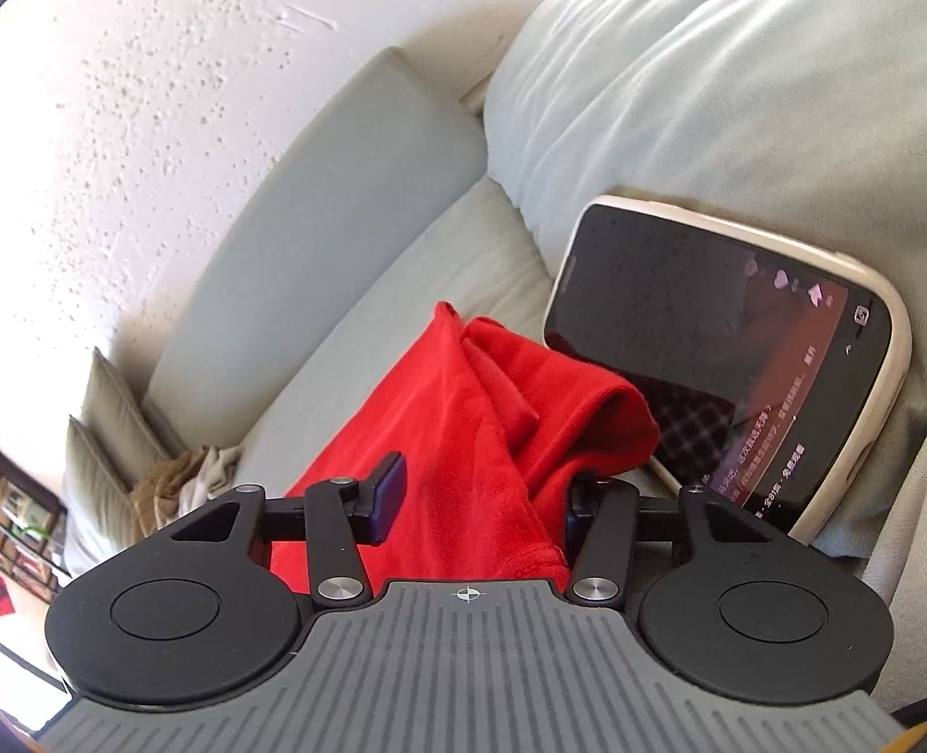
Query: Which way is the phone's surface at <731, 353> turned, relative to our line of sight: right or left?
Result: Left
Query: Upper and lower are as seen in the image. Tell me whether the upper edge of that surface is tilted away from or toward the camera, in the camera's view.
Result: Away
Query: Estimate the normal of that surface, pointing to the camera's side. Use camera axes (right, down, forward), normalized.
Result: x=-0.93, y=-0.17, z=-0.33
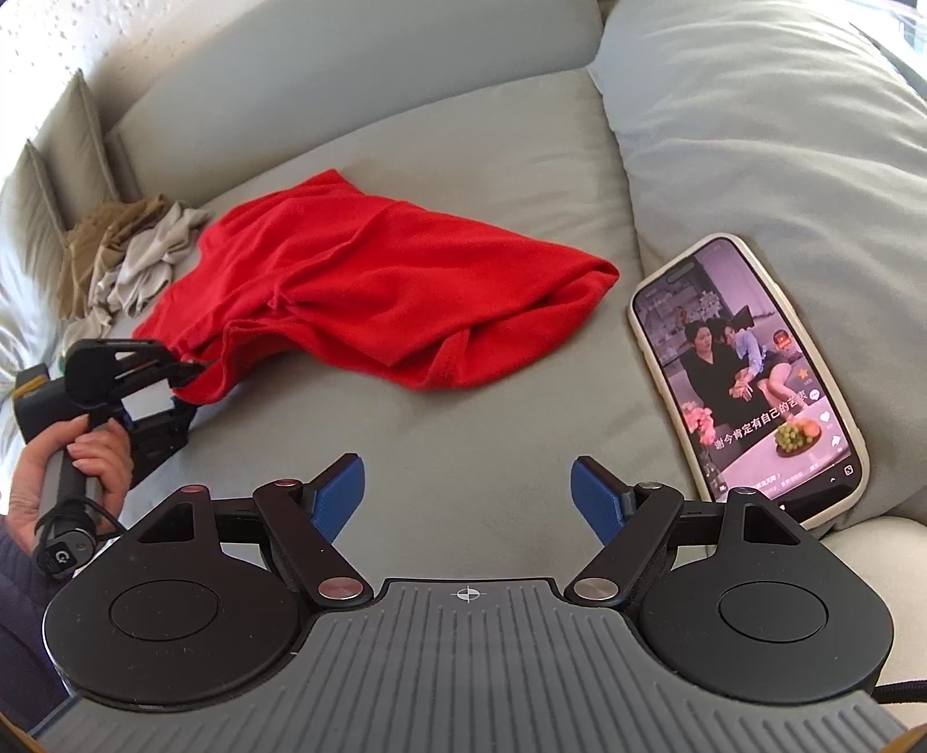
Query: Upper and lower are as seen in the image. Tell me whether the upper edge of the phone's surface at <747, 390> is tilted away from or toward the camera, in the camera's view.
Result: Away
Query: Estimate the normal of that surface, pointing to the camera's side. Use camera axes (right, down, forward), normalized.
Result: x=-0.72, y=-0.28, z=-0.64
